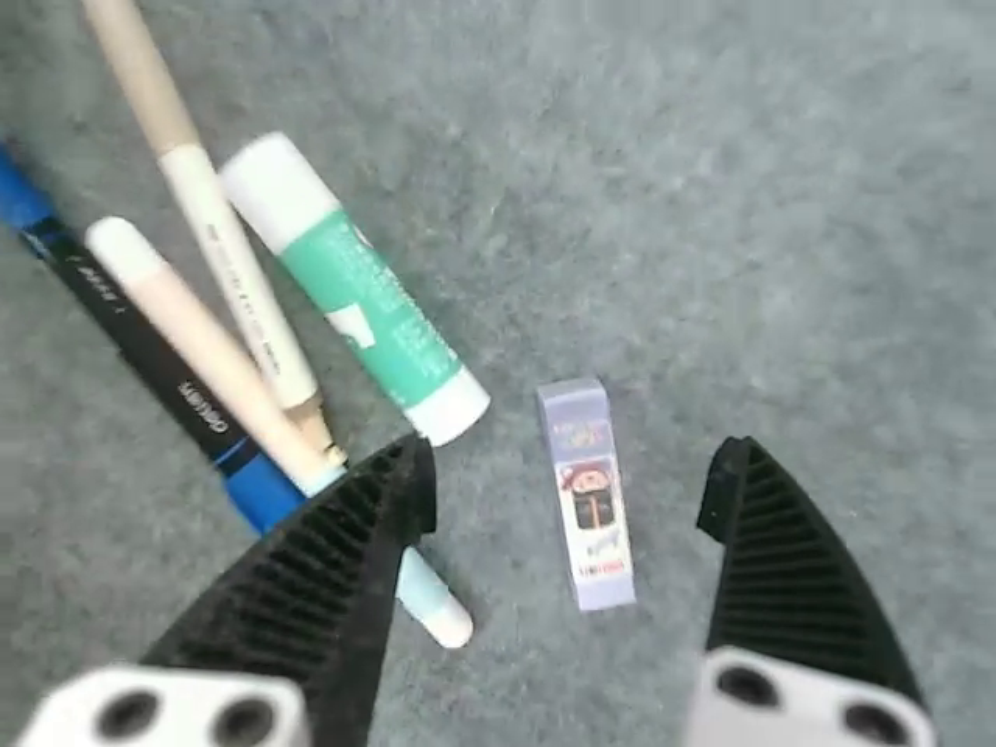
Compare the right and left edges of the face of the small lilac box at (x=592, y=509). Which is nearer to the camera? left
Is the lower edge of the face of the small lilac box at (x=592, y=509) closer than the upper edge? no
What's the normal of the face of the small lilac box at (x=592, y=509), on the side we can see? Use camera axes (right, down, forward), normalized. [0.08, 0.24, -0.97]
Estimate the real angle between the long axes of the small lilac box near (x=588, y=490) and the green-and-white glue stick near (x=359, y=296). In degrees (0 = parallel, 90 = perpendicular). 27 deg
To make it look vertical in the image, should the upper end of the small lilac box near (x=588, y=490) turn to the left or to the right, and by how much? turn it right by 8 deg
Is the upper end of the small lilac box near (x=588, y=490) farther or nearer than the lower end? nearer
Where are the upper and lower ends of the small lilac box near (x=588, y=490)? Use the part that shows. (x=573, y=379) and (x=605, y=609)
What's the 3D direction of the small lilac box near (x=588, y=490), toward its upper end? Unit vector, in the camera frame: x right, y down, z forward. [-0.16, -0.96, -0.24]
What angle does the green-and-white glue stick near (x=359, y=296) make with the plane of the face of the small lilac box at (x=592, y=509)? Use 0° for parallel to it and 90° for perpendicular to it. 4 deg
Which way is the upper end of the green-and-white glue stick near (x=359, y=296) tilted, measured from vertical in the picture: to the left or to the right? left
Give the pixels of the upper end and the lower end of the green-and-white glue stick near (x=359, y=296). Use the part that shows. (x=244, y=148) and (x=463, y=431)
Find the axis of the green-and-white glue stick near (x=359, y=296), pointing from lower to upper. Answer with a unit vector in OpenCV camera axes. [-0.59, -0.79, -0.17]
